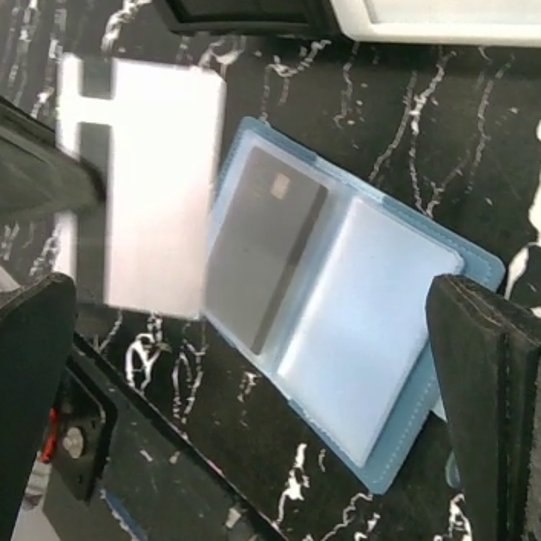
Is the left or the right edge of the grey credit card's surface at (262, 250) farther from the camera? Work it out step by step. Normal (right, down, forward): [-0.69, -0.01, -0.73]
Result: Left.
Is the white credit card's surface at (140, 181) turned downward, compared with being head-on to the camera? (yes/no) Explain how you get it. Normal (right, down, forward): [-0.15, 0.30, -0.94]
Result: Yes.
